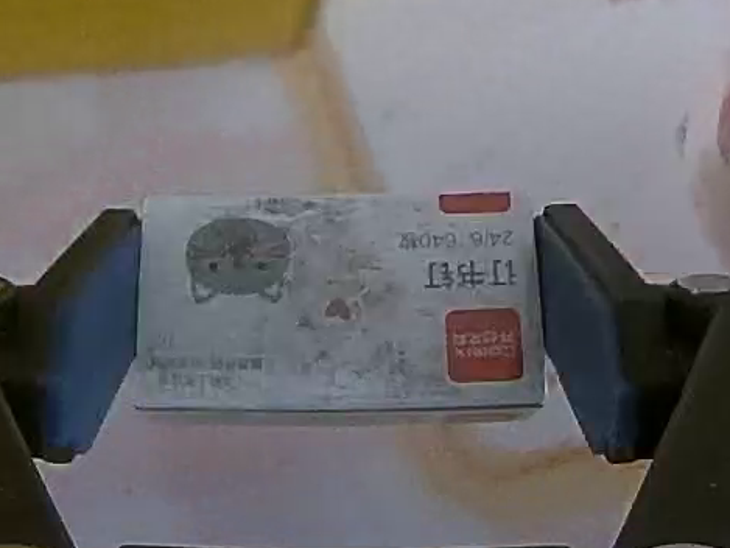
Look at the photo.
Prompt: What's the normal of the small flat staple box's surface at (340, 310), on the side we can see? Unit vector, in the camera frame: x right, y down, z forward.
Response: x=-0.01, y=-0.29, z=-0.96

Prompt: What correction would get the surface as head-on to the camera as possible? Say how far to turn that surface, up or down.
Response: Turn it down by 15 degrees

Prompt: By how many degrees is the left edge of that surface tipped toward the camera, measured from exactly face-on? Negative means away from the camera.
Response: -2

